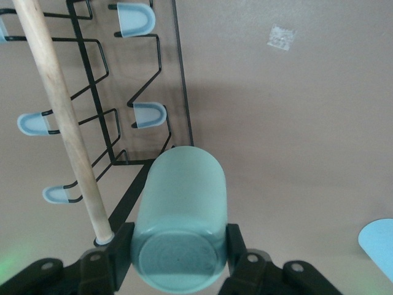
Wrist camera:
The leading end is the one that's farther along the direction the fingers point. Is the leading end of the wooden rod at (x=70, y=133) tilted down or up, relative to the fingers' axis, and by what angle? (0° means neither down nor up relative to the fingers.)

75° down

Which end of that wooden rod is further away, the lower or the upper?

the lower end

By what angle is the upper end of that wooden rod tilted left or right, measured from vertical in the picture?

19° left

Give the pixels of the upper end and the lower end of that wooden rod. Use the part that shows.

(x=25, y=0) and (x=107, y=242)

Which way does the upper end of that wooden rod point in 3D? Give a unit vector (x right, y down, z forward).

x=-0.12, y=-0.92, z=-0.37

